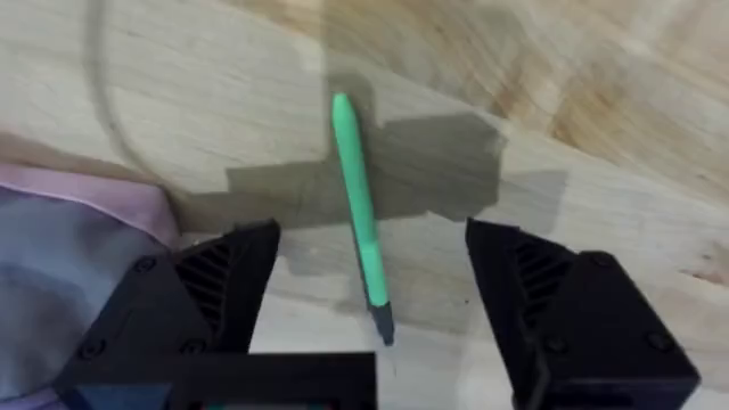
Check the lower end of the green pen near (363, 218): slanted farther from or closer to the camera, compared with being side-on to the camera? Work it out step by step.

Ends: lower (387, 346); upper (339, 93)
Axis, upper to lower (right, down, forward): (0.16, 0.86, 0.48)
Result: Farther from the camera.

